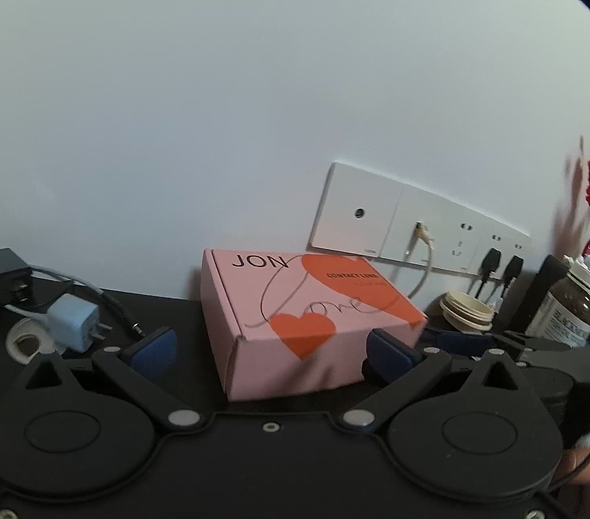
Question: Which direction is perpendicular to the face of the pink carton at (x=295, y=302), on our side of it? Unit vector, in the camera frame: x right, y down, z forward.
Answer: x=0.26, y=-0.87, z=-0.43

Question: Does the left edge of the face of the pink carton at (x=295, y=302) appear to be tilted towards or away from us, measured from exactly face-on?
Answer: Towards

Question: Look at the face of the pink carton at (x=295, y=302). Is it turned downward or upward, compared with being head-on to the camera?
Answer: Up

